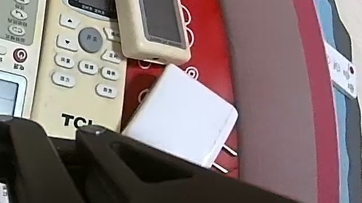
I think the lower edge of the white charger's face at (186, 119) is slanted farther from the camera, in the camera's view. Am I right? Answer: no
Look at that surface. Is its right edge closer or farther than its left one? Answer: farther
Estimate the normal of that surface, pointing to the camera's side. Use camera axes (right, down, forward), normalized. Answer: [0.37, -0.26, -0.89]
